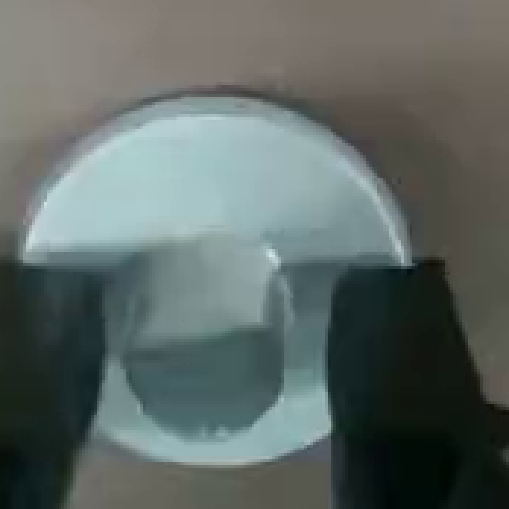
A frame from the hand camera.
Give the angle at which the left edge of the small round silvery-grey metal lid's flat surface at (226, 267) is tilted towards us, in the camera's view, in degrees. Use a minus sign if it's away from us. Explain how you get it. Normal (right, down, forward): x=-0.02, y=0.35, z=-0.94
Result: -3
